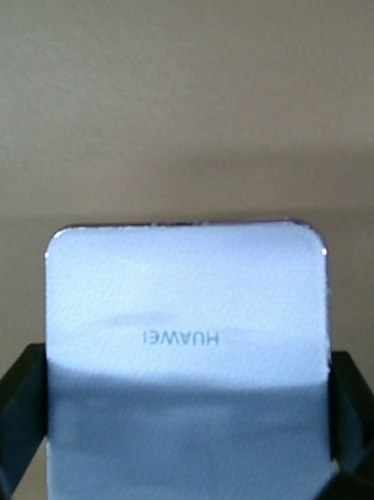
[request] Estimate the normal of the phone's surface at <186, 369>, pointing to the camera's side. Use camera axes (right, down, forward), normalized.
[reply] [-0.19, 0.16, -0.97]
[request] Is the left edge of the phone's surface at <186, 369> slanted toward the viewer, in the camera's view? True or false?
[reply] False
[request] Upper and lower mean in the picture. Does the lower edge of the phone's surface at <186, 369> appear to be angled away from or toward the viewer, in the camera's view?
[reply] Away from the viewer
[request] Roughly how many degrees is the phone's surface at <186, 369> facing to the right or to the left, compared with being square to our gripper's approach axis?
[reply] 7 deg to the left
